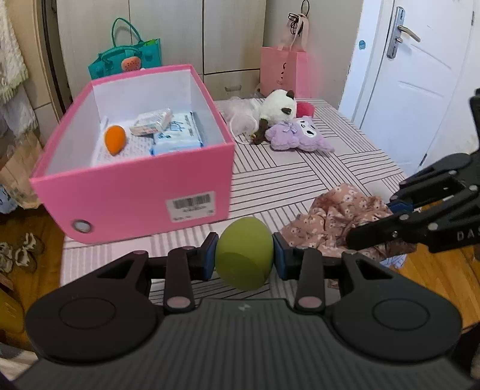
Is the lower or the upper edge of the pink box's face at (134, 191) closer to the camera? The upper edge
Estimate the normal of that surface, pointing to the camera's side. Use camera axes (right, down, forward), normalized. [0.30, 0.73, -0.62]
